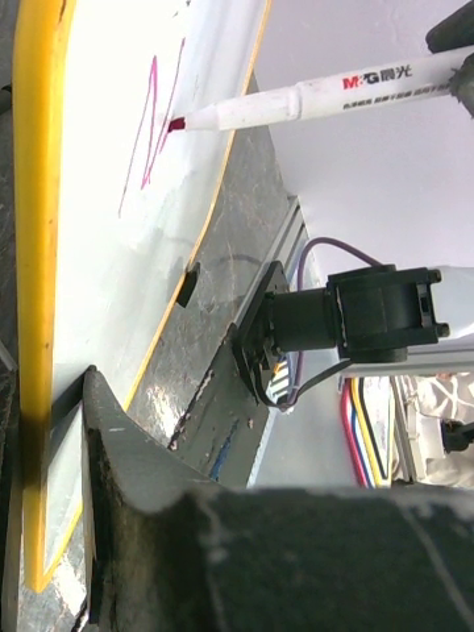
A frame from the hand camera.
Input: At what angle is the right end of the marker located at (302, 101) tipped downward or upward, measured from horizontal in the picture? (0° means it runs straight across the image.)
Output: Upward by 11°
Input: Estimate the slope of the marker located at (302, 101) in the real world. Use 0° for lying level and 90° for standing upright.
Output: 78°
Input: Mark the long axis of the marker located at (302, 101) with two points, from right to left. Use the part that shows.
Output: (472, 68) and (168, 127)
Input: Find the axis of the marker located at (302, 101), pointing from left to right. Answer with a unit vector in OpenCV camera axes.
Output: [0.99, -0.02, -0.15]
